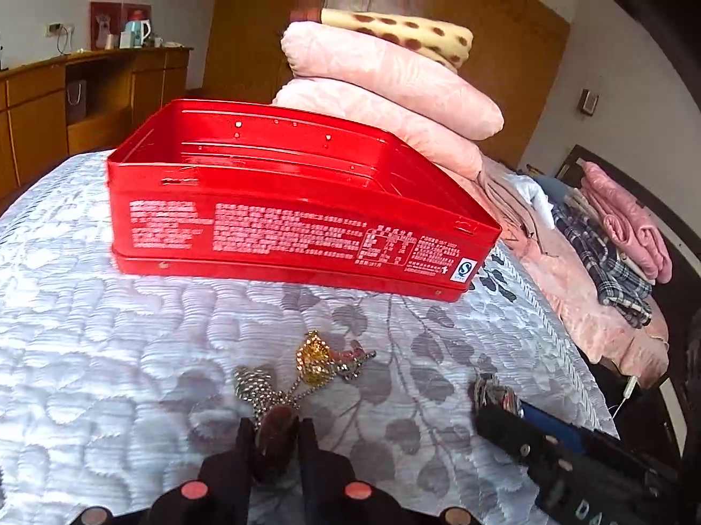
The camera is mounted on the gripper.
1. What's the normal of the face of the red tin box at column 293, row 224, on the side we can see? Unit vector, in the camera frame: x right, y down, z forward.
x=0.26, y=0.60, z=-0.76
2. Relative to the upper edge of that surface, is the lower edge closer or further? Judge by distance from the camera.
Further.
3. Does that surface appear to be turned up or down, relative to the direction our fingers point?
Down.
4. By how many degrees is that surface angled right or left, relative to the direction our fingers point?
7° right.
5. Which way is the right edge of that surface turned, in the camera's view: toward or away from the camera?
Away from the camera.
